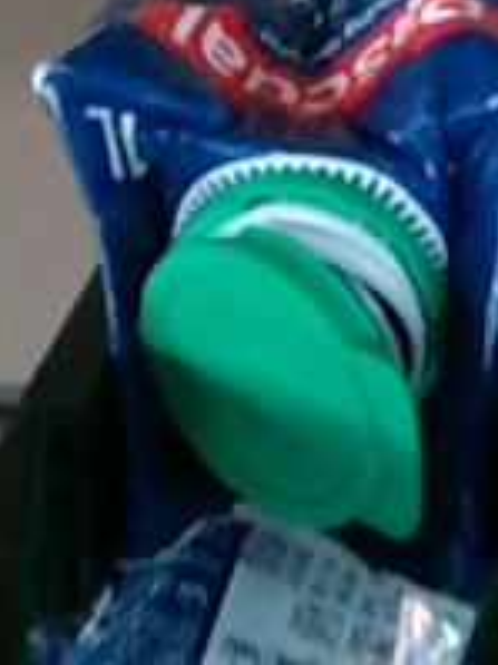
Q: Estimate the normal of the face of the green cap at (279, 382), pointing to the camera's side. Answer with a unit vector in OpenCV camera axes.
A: [-0.52, 0.42, -0.74]
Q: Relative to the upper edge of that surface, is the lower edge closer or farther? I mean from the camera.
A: Farther.
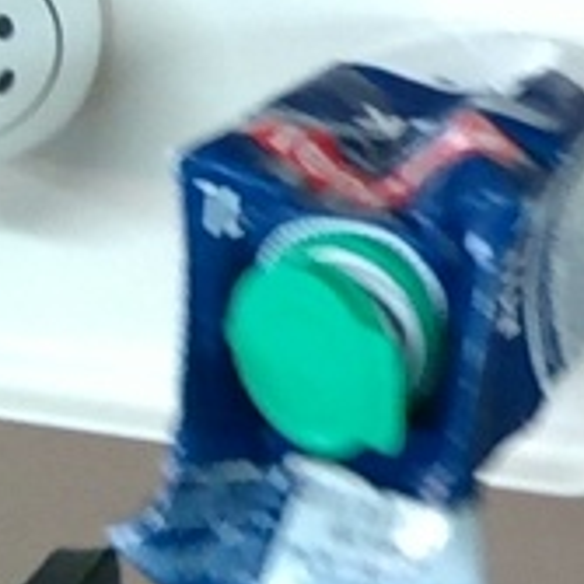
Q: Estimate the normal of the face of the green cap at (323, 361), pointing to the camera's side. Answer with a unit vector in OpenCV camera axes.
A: [-0.48, 0.35, -0.80]
